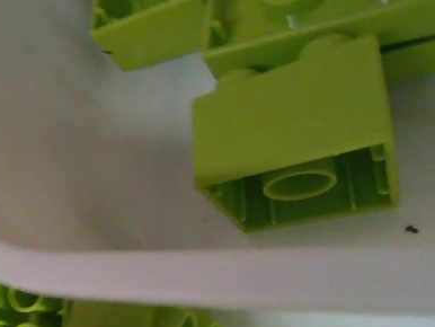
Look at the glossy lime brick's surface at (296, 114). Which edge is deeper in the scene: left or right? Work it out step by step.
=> Normal (right, down, forward): x=-0.35, y=-0.41, z=-0.84
Result: Left.
